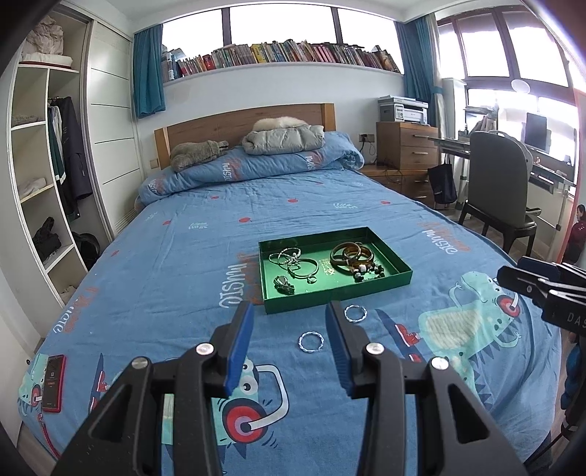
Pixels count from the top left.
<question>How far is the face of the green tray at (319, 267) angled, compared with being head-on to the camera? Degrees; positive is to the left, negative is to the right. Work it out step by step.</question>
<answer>Normal (right, down, forward): (-0.07, -0.87, -0.48)
Result: 1</answer>
